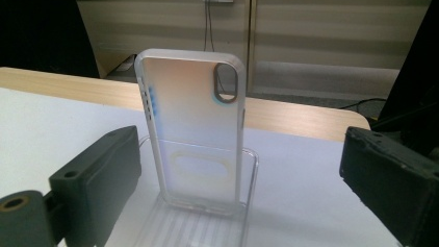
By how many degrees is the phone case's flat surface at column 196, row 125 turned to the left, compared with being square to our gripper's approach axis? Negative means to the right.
11

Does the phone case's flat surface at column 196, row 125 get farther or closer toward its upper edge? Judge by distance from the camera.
closer

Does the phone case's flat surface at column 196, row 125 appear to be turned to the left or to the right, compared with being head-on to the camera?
left

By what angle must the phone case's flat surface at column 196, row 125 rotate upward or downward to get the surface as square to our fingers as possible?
turn it 19° up

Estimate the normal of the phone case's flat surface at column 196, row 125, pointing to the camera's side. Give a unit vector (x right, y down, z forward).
(-0.18, 0.60, -0.78)

